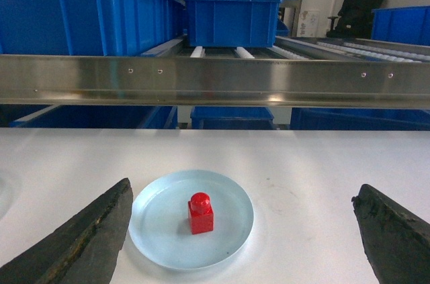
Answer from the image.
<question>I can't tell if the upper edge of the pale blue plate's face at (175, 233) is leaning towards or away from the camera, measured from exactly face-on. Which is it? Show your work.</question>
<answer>Normal (right, down, forward): [0.03, -0.83, -0.56]
Result: away from the camera</answer>
